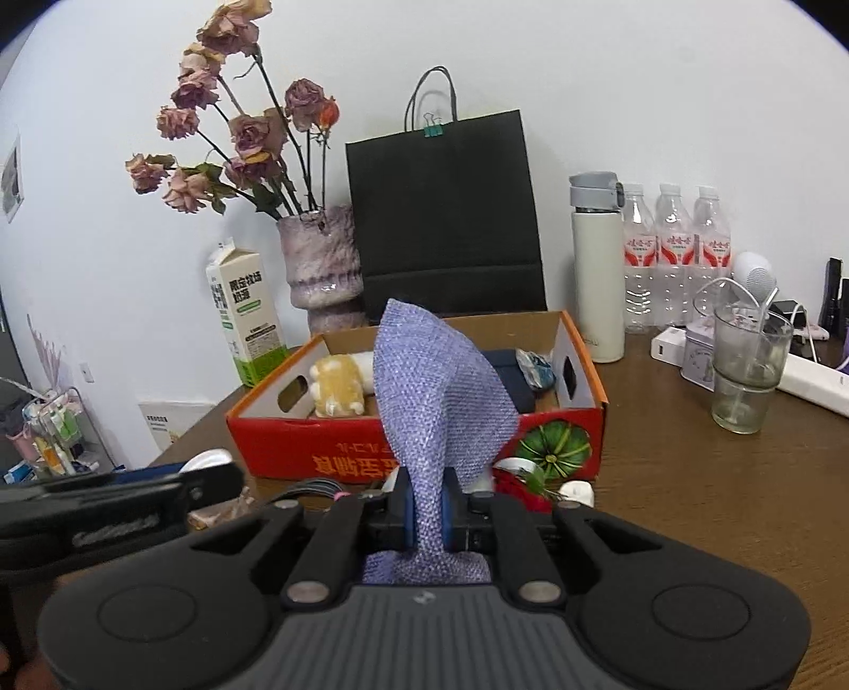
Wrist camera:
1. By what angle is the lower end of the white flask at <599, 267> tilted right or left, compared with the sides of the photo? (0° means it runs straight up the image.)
Right by 2°
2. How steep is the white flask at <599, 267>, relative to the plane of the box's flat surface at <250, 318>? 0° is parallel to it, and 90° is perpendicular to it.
1°
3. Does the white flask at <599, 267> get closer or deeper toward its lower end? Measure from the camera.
Deeper
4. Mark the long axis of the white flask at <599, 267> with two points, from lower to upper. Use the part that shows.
<600, 362> and <592, 172>
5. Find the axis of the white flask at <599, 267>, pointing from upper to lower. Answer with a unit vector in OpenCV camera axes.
[0.16, 0.92, 0.36]
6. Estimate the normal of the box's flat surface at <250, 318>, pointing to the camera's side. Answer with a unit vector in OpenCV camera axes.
[0.73, 0.12, -0.68]
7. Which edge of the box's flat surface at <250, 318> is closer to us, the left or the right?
The left edge
